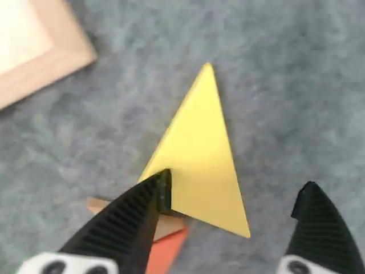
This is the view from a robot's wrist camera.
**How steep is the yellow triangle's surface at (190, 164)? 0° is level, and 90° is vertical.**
5 degrees.

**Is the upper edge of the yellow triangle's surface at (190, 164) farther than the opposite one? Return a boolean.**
False

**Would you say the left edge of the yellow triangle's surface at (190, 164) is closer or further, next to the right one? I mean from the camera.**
Closer.

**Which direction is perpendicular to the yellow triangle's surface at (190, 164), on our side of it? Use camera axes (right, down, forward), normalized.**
[0.16, 0.28, -0.95]

